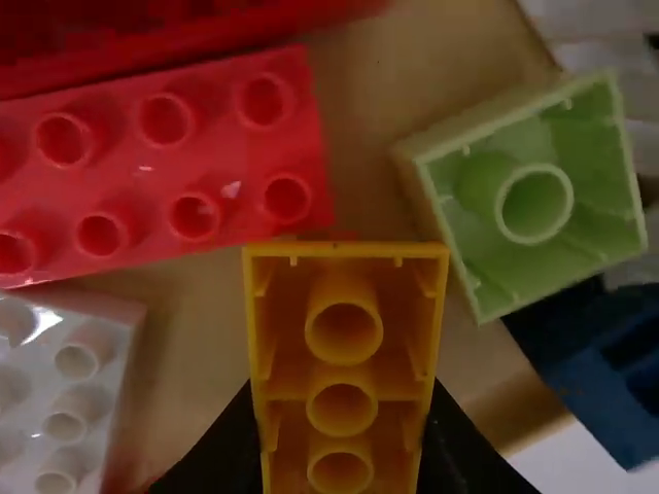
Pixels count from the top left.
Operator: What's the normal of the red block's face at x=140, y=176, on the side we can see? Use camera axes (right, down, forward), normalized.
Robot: x=0.06, y=0.32, z=-0.95
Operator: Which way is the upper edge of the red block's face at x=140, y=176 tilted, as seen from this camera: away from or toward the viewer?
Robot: toward the viewer
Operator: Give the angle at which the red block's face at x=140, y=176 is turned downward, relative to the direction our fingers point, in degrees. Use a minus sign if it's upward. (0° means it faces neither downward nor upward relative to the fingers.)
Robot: -7
